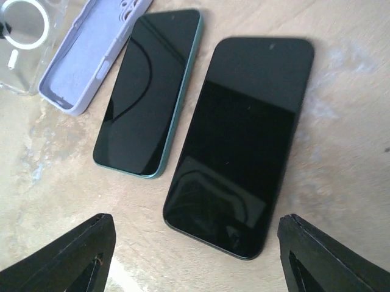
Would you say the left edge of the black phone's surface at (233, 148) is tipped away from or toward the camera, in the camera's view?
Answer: Away.
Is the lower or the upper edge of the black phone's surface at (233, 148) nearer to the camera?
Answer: Lower.
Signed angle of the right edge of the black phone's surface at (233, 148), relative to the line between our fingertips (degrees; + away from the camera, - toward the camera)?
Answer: -21
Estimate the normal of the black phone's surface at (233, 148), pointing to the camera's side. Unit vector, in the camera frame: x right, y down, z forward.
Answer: [-0.37, -0.23, -0.90]
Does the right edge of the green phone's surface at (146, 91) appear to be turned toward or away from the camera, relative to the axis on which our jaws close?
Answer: Toward.
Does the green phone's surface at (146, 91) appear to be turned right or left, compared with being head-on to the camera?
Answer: Left.
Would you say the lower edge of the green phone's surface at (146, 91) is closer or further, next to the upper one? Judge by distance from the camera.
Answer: Closer.
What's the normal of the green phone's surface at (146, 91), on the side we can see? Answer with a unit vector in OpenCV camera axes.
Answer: [-0.39, -0.24, -0.89]
